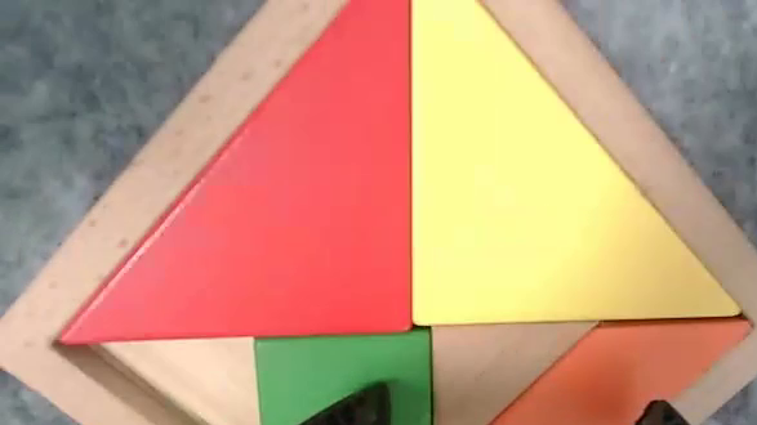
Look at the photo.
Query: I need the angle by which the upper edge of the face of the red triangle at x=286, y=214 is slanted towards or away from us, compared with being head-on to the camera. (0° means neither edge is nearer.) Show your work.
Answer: Normal (right, down, forward): x=-0.01, y=0.13, z=-0.99
Result: 8 deg towards
